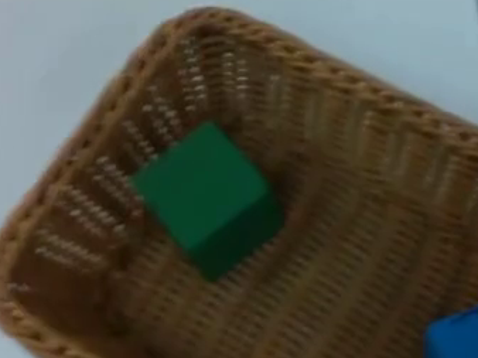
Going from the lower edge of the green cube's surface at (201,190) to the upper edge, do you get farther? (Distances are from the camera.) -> yes
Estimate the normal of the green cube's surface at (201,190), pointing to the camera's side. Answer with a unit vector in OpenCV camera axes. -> [-0.14, -0.43, -0.89]
